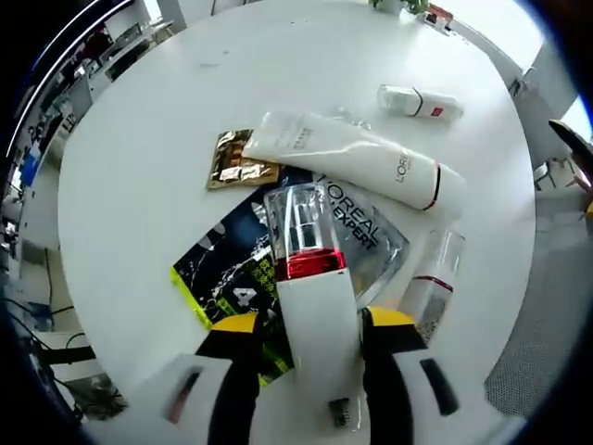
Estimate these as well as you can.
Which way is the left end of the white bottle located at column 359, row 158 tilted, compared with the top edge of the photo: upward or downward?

up

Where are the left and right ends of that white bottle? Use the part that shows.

column 248, row 128 and column 463, row 205

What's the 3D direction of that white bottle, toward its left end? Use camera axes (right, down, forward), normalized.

(-0.90, -0.36, 0.24)

